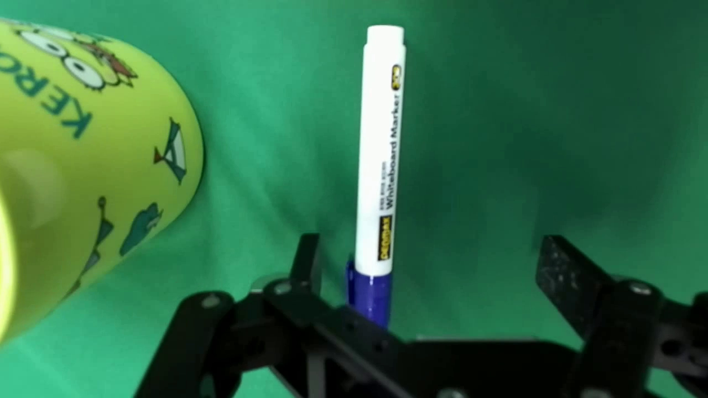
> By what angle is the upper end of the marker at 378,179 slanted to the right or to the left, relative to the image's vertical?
5 deg right.
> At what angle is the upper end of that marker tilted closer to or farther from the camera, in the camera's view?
17 deg closer.
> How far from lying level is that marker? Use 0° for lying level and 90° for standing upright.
0 deg.
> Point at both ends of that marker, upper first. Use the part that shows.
391,25 and 365,325
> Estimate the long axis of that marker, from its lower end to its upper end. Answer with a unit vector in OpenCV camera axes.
(0.06, -0.95, -0.31)
